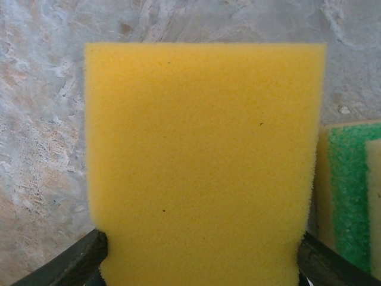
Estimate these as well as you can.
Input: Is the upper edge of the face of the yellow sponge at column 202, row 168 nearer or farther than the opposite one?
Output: nearer
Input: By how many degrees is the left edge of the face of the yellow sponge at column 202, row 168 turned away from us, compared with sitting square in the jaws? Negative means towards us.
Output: 3
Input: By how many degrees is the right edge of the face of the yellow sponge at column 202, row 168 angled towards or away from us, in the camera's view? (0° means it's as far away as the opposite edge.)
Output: towards us by 2 deg
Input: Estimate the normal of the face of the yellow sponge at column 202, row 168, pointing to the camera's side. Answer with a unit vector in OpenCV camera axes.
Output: x=-0.09, y=0.18, z=-0.98
